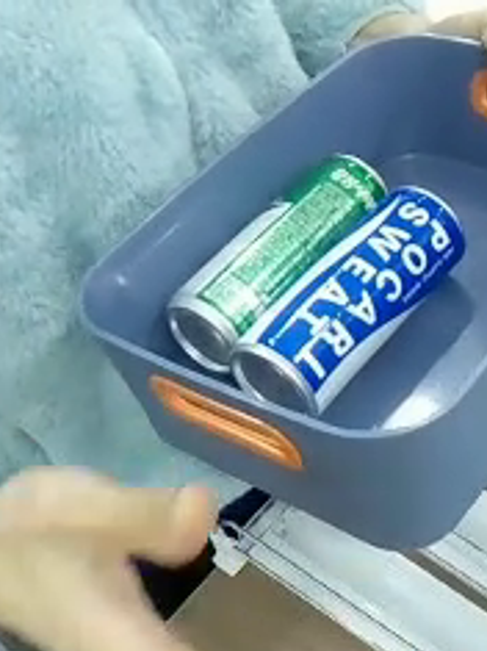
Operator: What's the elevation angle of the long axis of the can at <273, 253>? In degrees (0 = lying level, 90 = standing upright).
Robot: 1 deg
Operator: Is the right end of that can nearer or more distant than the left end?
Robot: more distant
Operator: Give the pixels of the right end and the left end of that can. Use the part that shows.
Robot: <370, 165> and <178, 344>
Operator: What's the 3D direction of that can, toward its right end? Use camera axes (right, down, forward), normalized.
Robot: (0.64, -0.65, 0.41)
